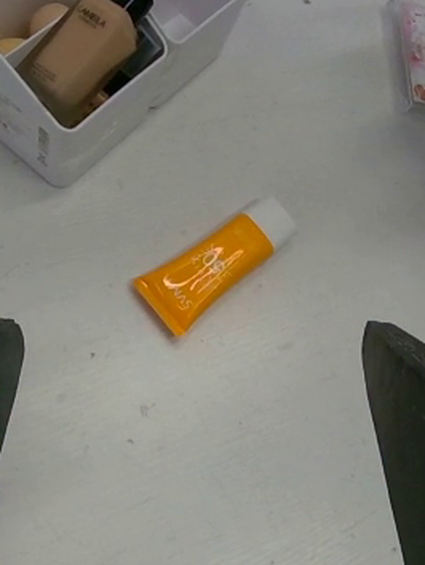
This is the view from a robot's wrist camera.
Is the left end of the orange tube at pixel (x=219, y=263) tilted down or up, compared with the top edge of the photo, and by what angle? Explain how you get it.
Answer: Ends: left (x=151, y=314); right (x=287, y=212)
Result: 37 degrees down.
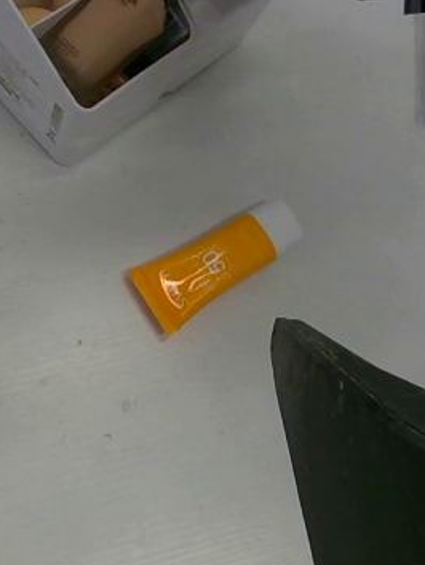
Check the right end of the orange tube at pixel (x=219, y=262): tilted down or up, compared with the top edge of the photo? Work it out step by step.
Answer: Ends: right (x=293, y=216); left (x=147, y=308)
Result: Up.
